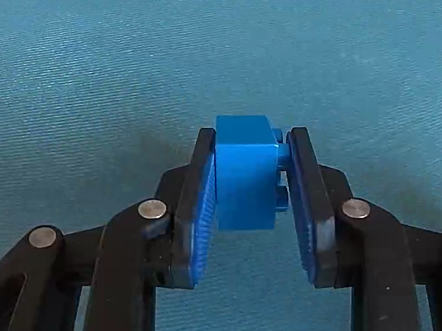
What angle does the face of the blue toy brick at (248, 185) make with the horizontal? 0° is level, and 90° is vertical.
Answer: 47°.
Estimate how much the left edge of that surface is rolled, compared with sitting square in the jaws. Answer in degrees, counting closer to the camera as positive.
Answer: -1
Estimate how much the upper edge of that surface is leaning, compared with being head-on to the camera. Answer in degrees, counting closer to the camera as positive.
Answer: 22
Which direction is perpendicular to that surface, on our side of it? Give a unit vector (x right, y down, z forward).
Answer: (-0.07, 0.32, -0.94)
